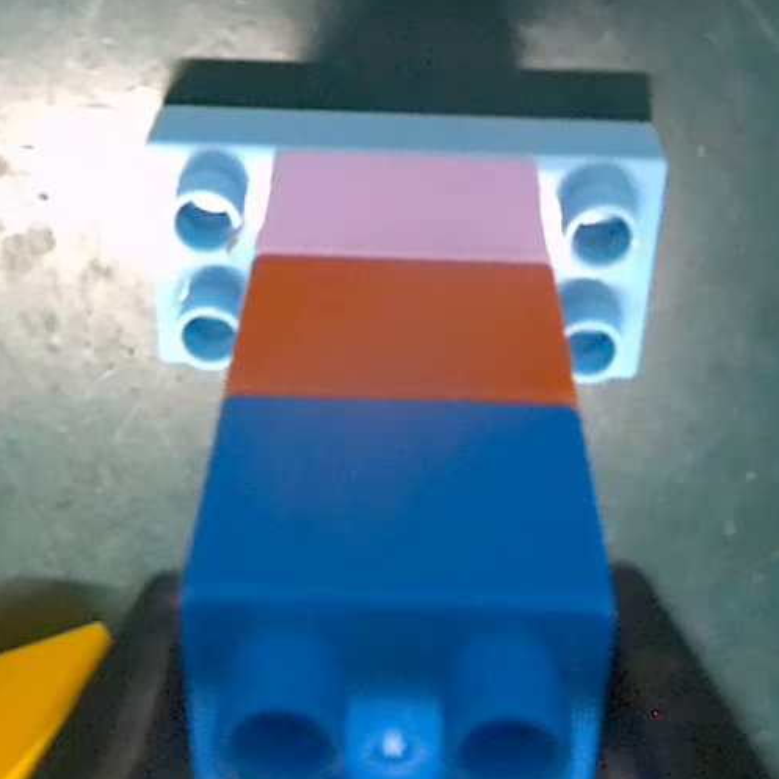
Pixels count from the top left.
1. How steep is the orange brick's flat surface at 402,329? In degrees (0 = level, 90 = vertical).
90°
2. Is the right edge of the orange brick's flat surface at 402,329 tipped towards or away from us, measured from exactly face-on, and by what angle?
2° away from us
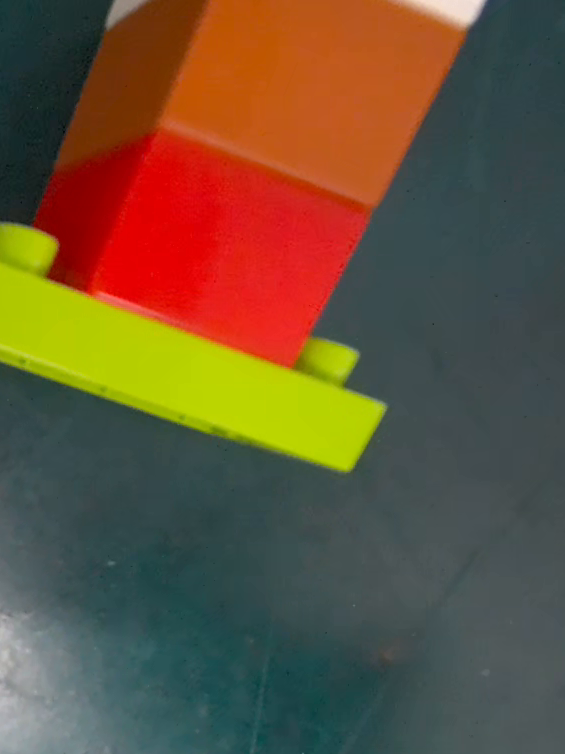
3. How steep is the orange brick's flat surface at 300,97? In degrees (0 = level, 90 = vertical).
3°
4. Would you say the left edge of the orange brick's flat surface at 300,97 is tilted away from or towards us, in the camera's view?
towards us
